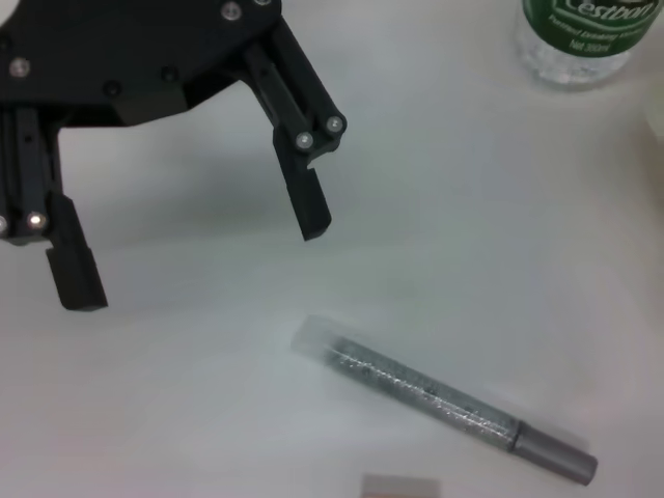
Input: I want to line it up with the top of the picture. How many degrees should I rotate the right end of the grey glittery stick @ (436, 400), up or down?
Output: turn it up by 25 degrees
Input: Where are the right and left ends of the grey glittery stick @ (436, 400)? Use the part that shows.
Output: (594, 474) and (297, 335)
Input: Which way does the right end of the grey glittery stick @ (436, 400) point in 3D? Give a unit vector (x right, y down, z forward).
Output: [0.90, 0.39, -0.21]
